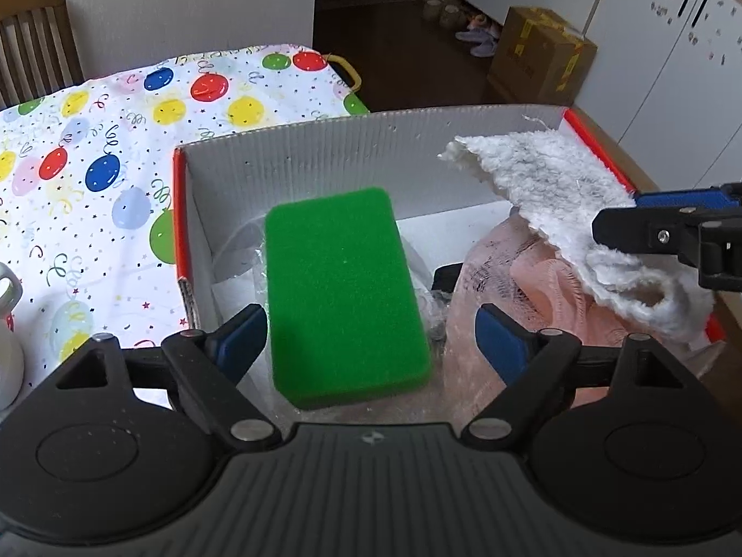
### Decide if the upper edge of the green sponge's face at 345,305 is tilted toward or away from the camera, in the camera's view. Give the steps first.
Normal (right, down, forward): x=0.00, y=-0.48, z=-0.88
Result: Away.

